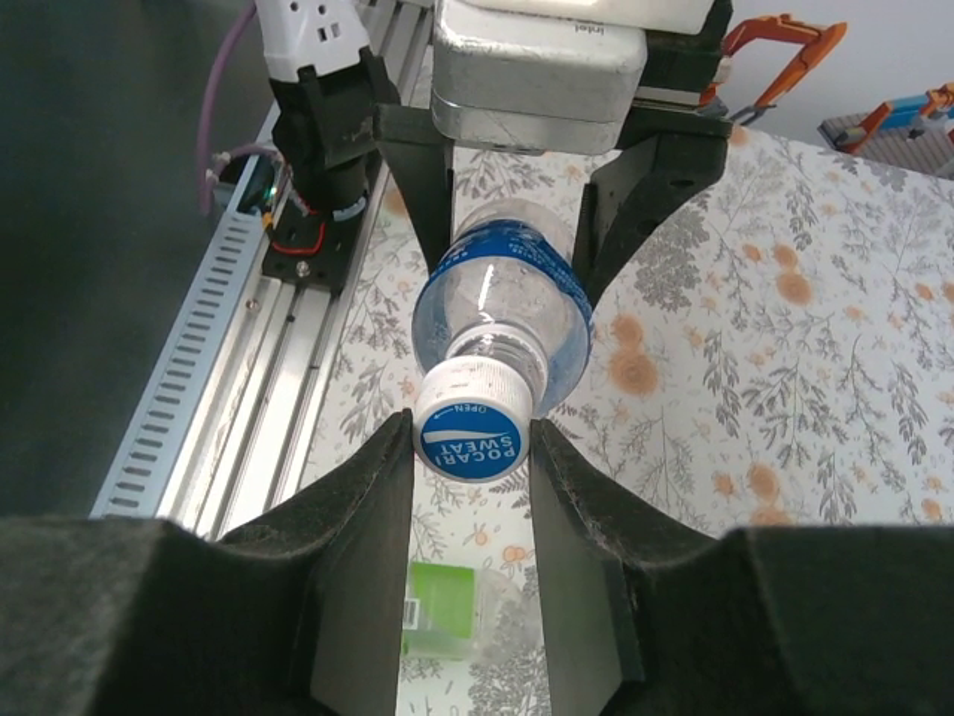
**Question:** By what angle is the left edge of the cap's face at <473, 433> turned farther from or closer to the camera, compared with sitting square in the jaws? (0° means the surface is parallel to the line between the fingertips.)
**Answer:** farther by 3 degrees

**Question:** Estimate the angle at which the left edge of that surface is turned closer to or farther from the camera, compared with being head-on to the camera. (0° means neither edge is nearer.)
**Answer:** farther by 4 degrees

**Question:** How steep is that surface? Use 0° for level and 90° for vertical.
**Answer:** 57 degrees

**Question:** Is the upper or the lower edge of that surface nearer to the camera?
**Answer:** upper

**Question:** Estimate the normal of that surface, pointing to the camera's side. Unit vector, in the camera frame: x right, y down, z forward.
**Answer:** (-0.05, 0.48, -0.87)

